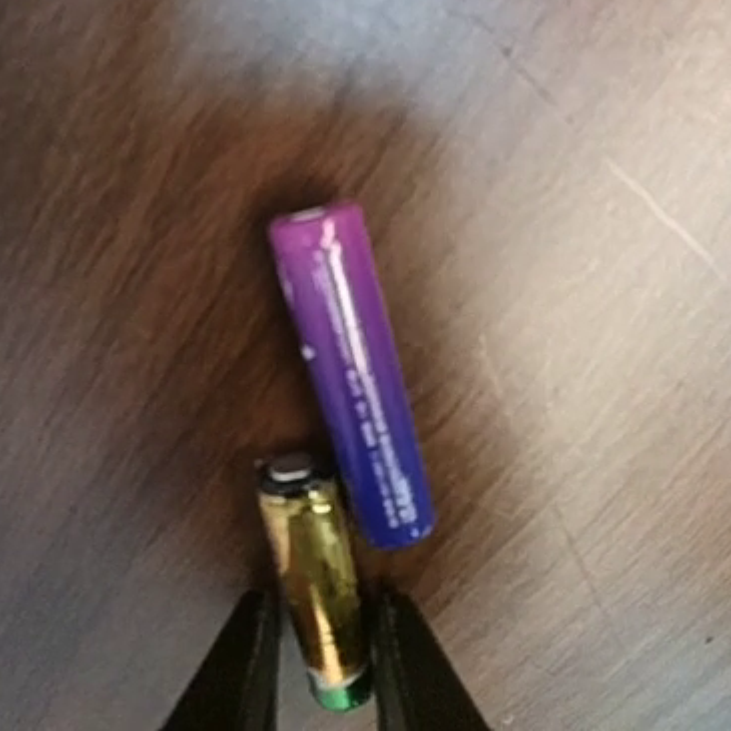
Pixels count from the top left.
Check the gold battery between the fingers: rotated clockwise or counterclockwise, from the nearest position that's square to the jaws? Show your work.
Ends: upper column 292, row 453; lower column 349, row 710
Axis, lower to upper (right, down, forward): x=-0.14, y=-0.92, z=-0.37
Fingers: x=-0.05, y=-0.53, z=0.84
Result: CCW
